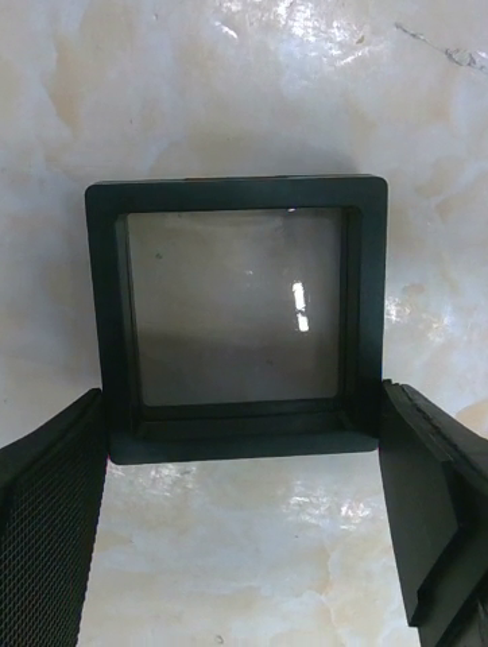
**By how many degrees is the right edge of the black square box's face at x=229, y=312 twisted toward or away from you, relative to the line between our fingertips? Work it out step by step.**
Normal (right, down, forward): [0.06, 0.29, -0.96]
Line between the fingertips: [1.00, 0.00, -0.01]
Result: 4 degrees away

